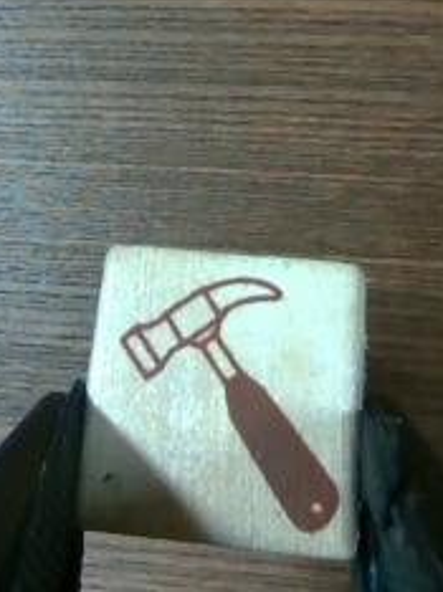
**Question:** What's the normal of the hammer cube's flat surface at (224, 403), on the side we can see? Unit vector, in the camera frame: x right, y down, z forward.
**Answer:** [-0.06, -0.18, -0.98]

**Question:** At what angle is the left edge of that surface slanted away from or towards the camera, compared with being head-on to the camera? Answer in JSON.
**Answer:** {"direction": "away", "degrees": 3}

